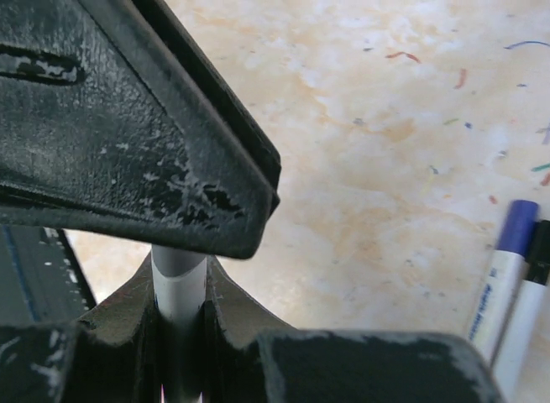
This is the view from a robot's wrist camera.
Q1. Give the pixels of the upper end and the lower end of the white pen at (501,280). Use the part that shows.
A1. (526,200) and (477,359)

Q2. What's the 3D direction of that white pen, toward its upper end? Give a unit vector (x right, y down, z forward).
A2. x=0.32, y=-0.94, z=0.14

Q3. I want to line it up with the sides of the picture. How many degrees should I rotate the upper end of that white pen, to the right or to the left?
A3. turn it 17 degrees to the left

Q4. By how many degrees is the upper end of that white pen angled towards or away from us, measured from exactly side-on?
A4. 7 degrees away from us

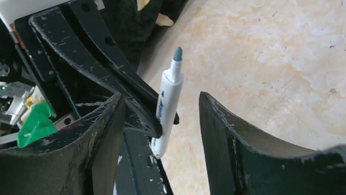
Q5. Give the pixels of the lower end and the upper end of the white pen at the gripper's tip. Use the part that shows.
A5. (159,159) and (177,46)

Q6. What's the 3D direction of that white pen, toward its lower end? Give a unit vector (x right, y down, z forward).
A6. x=-0.12, y=0.66, z=0.74

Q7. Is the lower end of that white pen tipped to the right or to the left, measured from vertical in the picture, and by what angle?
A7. 9 degrees to the left

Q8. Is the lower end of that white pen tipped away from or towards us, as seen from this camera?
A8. away from us

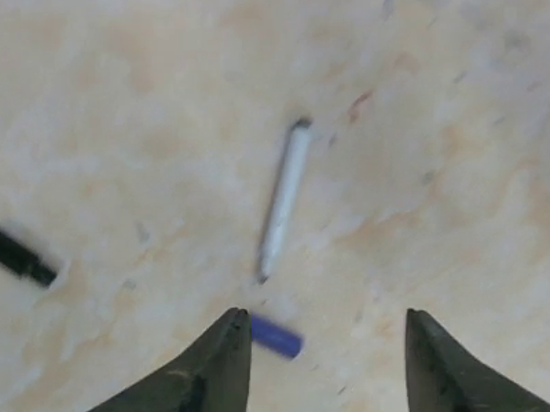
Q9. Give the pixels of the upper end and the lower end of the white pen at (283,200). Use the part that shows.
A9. (305,118) and (262,282)

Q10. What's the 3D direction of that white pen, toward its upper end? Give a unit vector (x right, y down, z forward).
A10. x=0.25, y=-0.95, z=0.19

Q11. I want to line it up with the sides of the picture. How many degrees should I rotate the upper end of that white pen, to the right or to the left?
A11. turn it 15 degrees to the left

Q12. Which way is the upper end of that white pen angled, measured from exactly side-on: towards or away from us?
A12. away from us

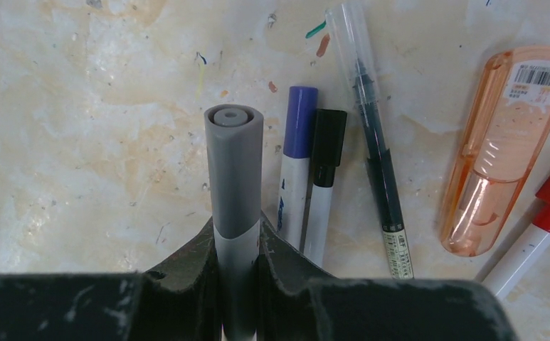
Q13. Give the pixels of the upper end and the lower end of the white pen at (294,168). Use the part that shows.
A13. (302,86) and (287,248)

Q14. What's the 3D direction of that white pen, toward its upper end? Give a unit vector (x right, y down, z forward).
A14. x=0.07, y=-0.97, z=-0.25

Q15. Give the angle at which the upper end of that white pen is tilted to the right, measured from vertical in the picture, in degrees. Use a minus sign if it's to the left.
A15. 5

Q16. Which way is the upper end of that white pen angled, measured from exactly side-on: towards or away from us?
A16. towards us

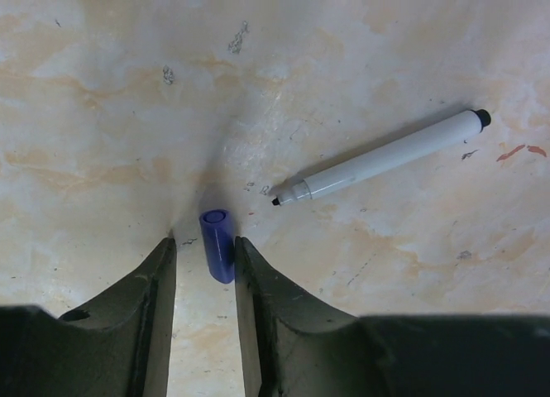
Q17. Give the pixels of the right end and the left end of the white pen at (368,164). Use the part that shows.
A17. (490,115) and (272,203)

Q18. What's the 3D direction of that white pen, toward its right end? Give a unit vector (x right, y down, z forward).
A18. x=0.92, y=-0.38, z=0.07

